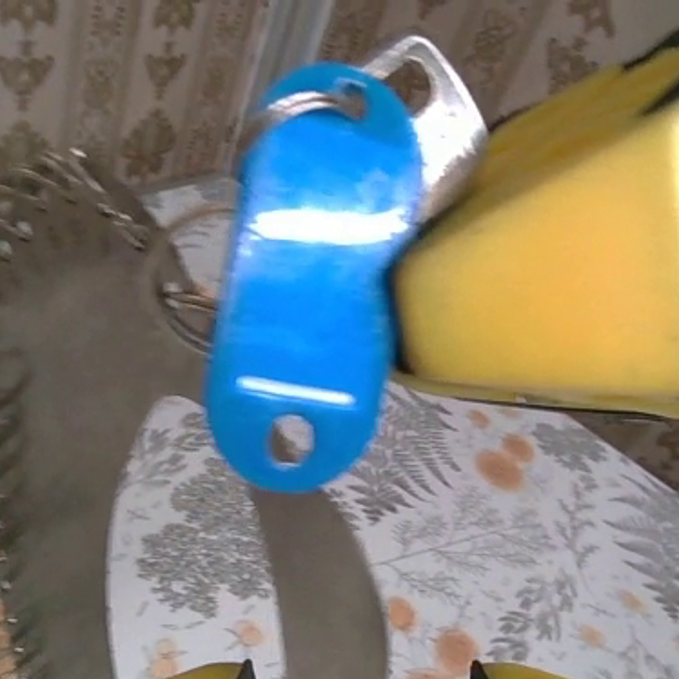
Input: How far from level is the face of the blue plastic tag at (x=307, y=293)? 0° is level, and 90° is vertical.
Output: 52 deg
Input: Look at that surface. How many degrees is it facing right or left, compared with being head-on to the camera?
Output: 16 deg right
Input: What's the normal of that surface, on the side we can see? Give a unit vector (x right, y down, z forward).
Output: [0.32, 0.01, -0.95]
